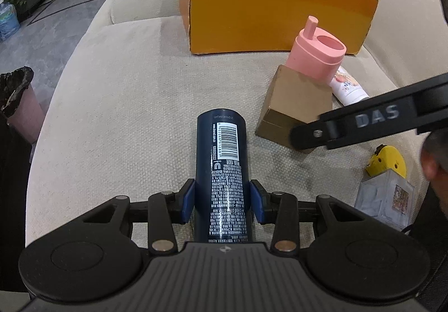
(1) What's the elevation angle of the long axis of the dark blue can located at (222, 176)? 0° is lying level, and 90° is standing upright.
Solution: 3 deg
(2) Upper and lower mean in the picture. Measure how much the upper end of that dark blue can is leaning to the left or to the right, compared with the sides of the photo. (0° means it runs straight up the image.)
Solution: 1 deg left
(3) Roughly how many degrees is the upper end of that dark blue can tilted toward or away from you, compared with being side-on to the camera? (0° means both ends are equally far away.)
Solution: 21 deg away
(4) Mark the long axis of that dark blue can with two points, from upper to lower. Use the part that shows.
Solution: (220, 108) and (224, 243)
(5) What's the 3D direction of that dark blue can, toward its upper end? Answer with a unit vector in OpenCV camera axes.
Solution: (-0.02, -0.91, 0.41)
